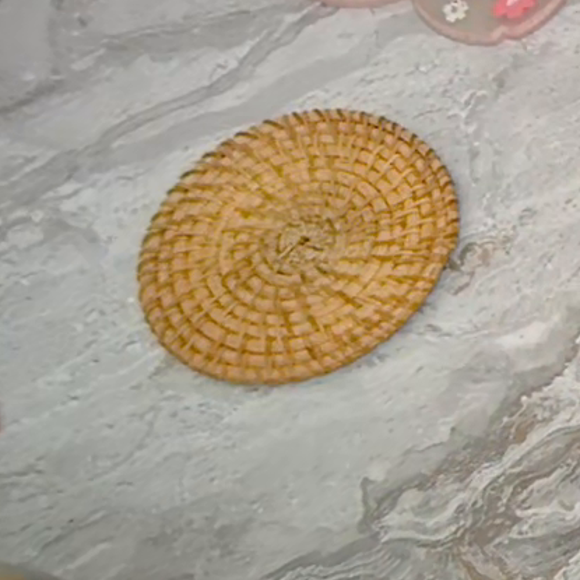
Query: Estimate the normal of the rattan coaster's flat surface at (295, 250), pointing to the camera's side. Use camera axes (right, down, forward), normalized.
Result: (-0.55, -0.48, -0.68)
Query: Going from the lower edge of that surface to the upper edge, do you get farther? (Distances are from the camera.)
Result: yes
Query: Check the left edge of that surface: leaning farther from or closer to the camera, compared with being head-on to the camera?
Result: farther
